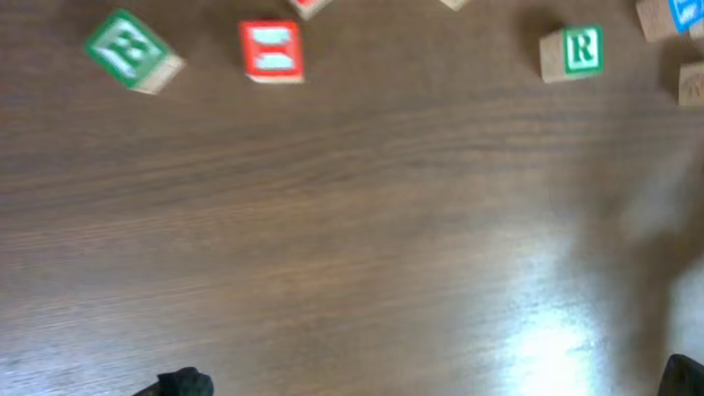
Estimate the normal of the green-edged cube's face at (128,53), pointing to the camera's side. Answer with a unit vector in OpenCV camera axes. x=0.10, y=0.15, z=-0.98
